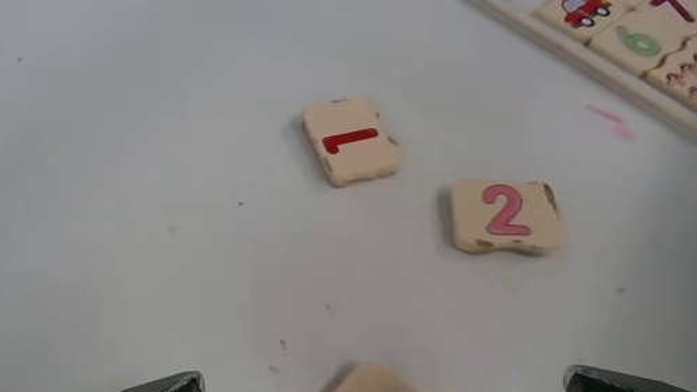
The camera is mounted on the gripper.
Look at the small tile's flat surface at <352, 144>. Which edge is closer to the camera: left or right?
Left
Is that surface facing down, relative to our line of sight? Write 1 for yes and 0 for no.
0
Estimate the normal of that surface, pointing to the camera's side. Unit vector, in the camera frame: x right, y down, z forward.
x=0.11, y=-0.66, z=-0.74
